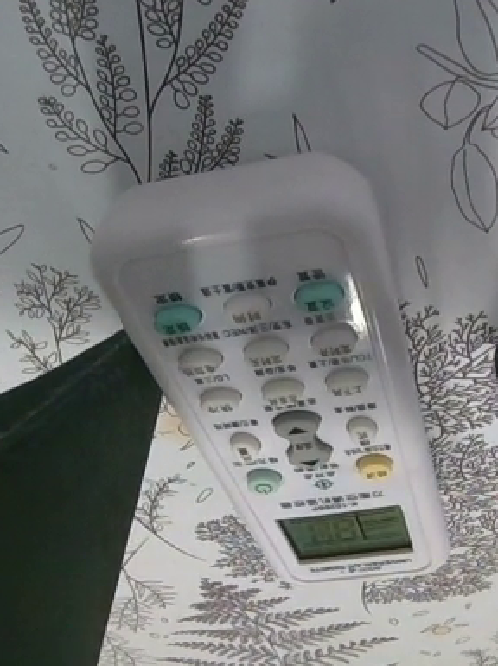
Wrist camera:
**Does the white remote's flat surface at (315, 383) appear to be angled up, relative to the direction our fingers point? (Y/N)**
Y

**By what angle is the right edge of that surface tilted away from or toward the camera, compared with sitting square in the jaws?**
Away by 1 degree

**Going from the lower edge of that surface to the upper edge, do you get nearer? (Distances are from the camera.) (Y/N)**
Y

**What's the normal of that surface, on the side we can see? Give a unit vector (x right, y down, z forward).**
x=-0.07, y=0.73, z=-0.68

